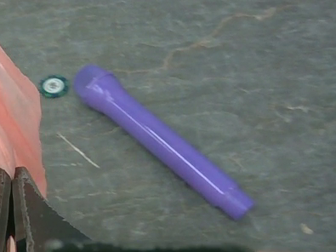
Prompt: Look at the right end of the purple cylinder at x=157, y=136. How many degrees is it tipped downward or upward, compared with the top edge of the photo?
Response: 40° down

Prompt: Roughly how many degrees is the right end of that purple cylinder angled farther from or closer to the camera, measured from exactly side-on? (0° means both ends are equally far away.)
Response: 16° closer

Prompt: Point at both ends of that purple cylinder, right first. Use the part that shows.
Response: x=247, y=211 and x=78, y=71

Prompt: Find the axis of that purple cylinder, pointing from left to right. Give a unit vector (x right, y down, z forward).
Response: [0.74, 0.63, -0.26]

